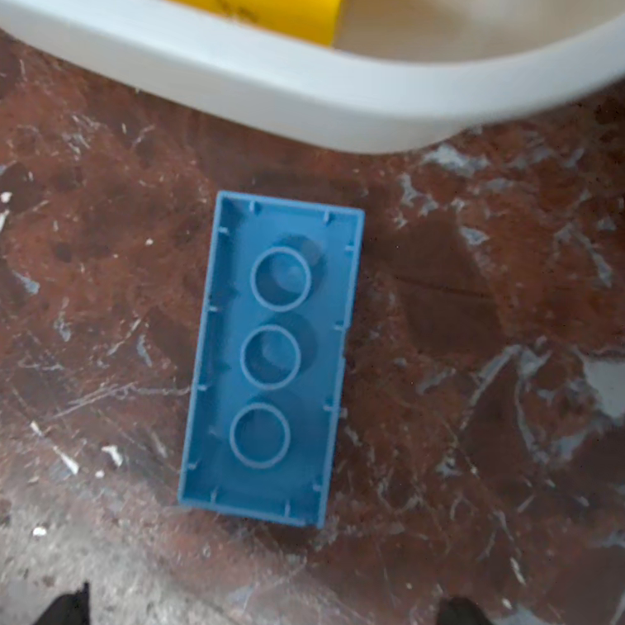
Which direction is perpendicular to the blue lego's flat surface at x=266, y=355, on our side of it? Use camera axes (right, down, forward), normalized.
(0.00, -0.02, -1.00)

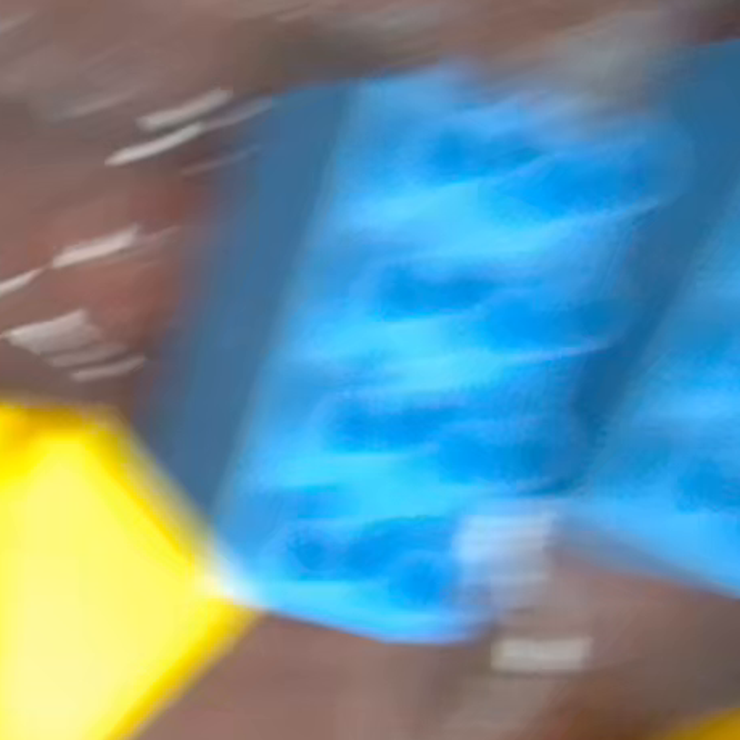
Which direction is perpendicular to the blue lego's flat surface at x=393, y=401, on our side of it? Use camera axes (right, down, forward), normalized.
(0.71, 0.07, -0.70)

